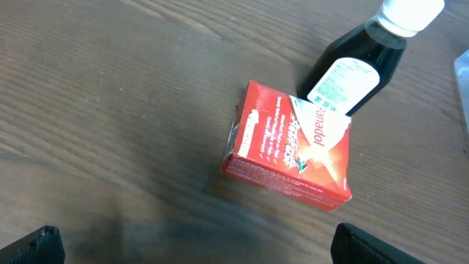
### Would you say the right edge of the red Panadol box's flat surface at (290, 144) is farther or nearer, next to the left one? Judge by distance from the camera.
farther

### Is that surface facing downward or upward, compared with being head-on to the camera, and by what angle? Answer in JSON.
{"direction": "up", "degrees": 29}

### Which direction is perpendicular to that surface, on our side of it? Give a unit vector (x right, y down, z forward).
[0.28, -0.47, -0.84]

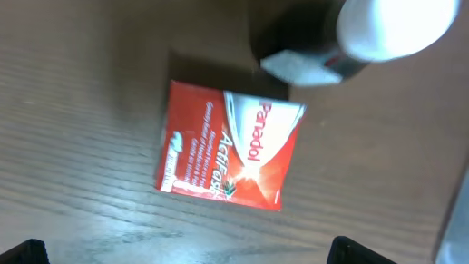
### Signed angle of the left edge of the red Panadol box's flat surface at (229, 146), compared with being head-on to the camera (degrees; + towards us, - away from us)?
12

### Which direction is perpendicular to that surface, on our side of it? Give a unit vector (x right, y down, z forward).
[0.22, 0.16, -0.96]

